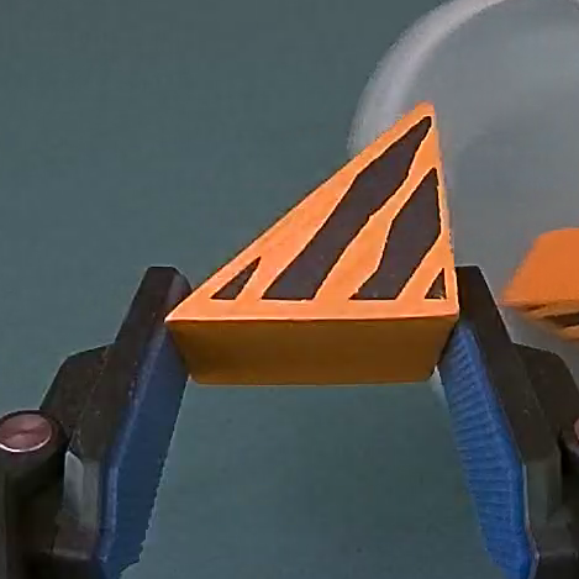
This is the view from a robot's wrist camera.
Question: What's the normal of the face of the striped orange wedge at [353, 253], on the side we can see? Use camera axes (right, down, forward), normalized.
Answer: x=-0.11, y=-0.64, z=-0.76

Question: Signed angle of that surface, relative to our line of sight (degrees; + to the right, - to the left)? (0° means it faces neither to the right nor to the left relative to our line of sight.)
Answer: -4

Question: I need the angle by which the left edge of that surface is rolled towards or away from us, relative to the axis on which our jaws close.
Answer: away from us by 6 degrees

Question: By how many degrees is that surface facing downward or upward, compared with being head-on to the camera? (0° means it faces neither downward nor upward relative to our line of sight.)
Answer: upward by 42 degrees

